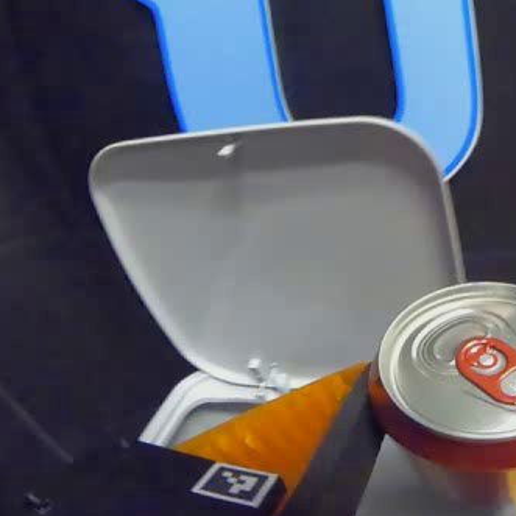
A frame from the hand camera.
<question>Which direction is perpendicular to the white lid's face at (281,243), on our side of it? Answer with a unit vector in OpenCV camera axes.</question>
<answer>x=-0.27, y=0.58, z=-0.77</answer>
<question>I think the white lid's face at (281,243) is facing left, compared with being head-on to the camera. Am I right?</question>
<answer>Yes.</answer>
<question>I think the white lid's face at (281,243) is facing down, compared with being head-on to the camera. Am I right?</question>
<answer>Yes.</answer>
